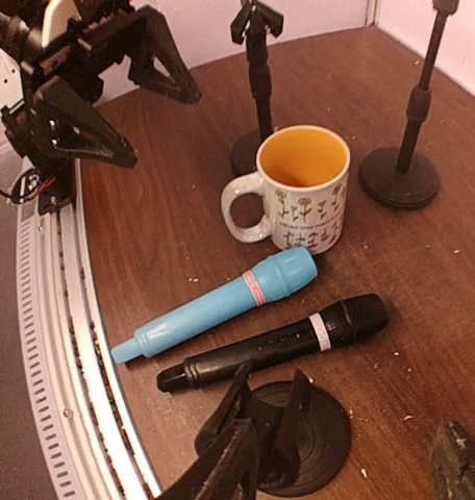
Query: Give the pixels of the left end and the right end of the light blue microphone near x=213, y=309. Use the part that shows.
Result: x=114, y=359 and x=313, y=259
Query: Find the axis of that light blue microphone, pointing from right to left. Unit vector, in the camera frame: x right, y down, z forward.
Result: (-0.90, 0.43, 0.02)
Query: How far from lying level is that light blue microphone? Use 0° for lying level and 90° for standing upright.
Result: 5°
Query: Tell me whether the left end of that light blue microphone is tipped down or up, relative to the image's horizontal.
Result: down
